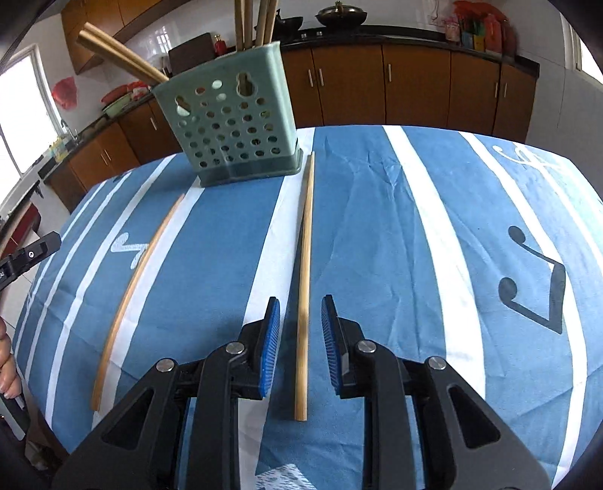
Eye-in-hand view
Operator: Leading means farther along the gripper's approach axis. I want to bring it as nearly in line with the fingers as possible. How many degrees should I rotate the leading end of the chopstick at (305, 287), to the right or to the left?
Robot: turn it to the left by 3 degrees
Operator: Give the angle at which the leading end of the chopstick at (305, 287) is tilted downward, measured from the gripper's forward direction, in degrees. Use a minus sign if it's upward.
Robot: -37
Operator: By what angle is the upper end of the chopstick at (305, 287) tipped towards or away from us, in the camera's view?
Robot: away from us by 41 degrees
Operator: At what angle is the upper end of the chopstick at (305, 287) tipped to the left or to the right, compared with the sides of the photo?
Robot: to the right by 3 degrees
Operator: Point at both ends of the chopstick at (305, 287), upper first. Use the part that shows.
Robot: (310, 151) and (298, 421)
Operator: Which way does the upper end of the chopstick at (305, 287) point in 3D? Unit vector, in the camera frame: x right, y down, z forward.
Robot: [0.05, -0.78, 0.62]
